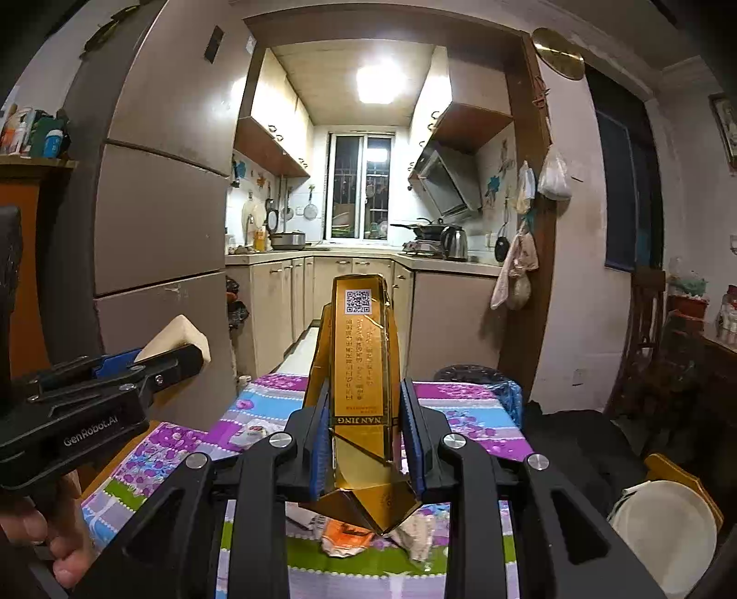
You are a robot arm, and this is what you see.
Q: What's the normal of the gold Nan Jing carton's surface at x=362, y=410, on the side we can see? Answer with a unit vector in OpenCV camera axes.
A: x=0.03, y=-0.52, z=-0.85
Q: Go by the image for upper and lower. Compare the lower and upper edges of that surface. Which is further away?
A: Upper
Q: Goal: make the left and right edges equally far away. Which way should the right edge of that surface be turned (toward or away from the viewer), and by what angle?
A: Turn it toward the viewer by 1 degree
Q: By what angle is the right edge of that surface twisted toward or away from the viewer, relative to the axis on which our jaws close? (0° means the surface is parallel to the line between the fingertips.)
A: Away by 1 degree
